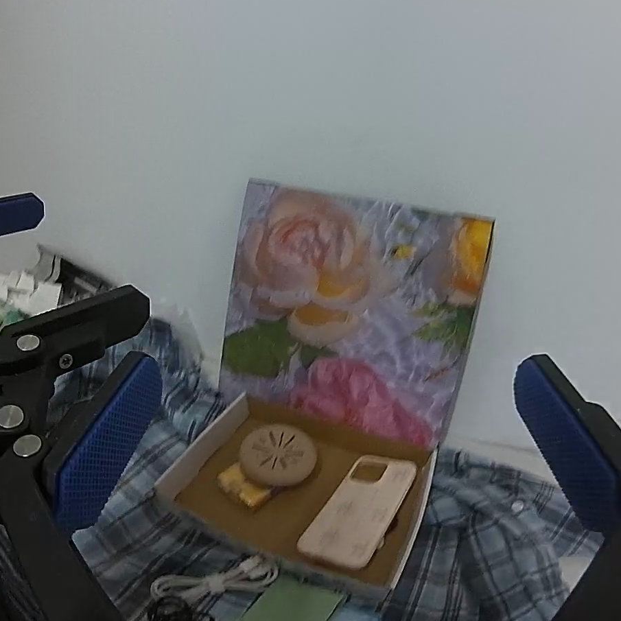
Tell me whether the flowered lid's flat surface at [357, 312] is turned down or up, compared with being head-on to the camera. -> down
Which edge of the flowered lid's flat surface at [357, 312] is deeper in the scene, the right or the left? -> left
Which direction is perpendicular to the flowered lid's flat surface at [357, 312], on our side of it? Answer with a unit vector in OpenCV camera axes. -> x=-0.44, y=0.13, z=-0.89
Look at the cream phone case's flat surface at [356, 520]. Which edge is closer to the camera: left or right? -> right
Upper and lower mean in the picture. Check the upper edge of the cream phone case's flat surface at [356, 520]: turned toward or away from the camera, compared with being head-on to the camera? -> away
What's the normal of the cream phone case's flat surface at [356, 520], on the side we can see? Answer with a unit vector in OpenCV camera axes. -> x=-0.21, y=-0.92, z=-0.34
